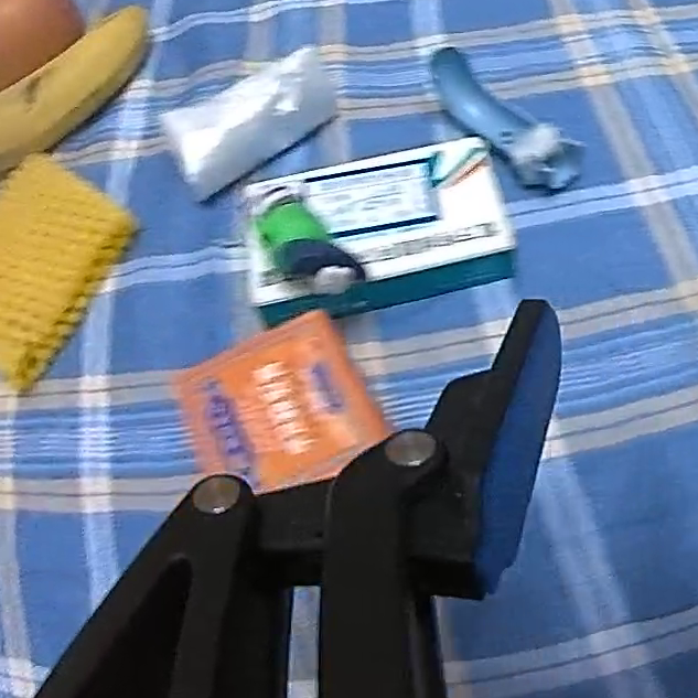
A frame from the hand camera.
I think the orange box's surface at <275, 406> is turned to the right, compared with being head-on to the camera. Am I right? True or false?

false

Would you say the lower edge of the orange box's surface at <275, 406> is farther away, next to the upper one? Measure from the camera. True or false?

false

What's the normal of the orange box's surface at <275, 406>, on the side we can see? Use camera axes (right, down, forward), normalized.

x=-0.21, y=-0.42, z=-0.88

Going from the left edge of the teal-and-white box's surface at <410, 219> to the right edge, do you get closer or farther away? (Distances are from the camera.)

closer

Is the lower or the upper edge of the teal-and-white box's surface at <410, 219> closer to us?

the lower edge

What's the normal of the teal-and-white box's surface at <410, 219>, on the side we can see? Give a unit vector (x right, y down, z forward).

x=-0.22, y=-0.42, z=-0.88

